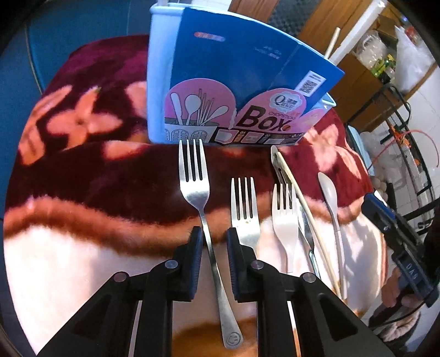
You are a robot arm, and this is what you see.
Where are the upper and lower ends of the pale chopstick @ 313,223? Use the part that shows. 276,151 and 338,299
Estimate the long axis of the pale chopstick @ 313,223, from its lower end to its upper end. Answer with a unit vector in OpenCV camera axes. [-0.46, -0.87, 0.17]
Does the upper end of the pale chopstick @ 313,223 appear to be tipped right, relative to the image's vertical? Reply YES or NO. NO
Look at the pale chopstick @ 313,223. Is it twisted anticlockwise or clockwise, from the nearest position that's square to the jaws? anticlockwise
